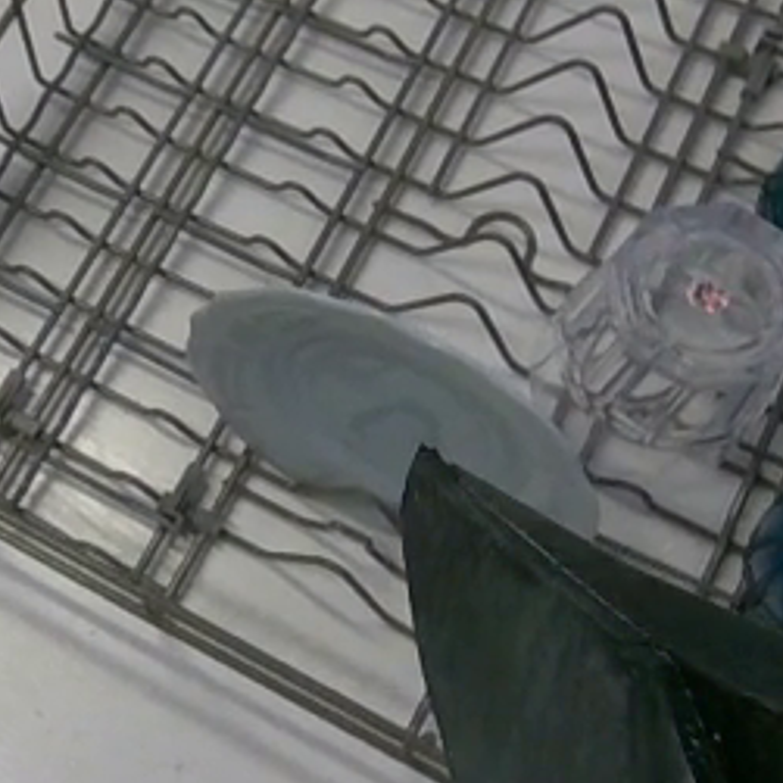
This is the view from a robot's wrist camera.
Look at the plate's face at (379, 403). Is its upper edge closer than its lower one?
yes

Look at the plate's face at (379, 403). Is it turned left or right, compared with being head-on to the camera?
left

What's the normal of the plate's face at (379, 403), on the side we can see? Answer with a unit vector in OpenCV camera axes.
x=-0.43, y=0.76, z=-0.48

